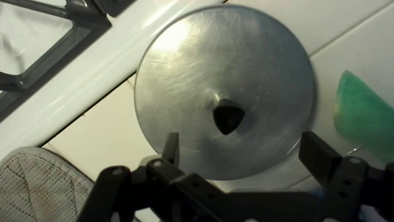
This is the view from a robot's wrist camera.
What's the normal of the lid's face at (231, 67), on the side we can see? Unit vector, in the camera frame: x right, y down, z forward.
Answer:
[-0.05, 0.27, -0.96]
